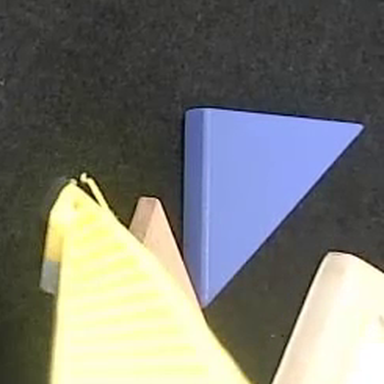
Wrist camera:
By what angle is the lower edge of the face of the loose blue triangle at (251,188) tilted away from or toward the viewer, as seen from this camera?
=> Away by 2 degrees
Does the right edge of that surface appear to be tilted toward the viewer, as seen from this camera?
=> No
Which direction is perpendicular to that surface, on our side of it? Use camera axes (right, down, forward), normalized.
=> x=0.59, y=0.03, z=-0.81
